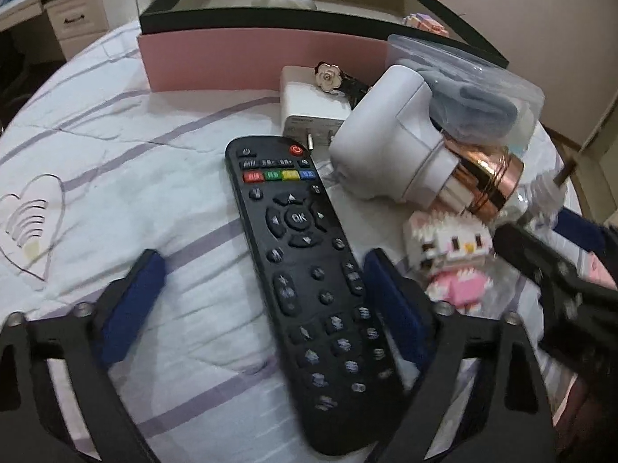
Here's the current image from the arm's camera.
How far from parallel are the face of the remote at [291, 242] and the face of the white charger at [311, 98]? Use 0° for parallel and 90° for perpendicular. 6°.
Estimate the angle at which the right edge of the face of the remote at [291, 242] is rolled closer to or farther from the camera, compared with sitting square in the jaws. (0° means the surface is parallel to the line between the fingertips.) Farther from the camera by 4°.
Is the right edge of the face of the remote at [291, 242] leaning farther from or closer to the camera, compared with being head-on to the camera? Farther from the camera.
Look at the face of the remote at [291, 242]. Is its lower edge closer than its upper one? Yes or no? Yes.
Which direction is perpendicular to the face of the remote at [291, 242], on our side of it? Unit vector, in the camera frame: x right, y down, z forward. [0.24, -0.46, -0.86]
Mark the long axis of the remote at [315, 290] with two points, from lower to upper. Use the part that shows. [373, 444] and [253, 132]
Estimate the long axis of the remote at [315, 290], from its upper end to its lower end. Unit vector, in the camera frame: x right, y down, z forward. [0.36, 0.84, -0.40]
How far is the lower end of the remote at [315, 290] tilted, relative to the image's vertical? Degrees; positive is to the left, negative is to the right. -21
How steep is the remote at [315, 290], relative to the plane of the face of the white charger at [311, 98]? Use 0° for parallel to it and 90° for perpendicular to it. 5°.
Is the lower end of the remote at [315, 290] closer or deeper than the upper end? Closer.
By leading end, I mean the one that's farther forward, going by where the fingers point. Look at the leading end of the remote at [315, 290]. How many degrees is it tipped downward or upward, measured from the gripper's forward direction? Upward by 35°.
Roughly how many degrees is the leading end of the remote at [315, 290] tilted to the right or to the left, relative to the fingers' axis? To the left by 19°.
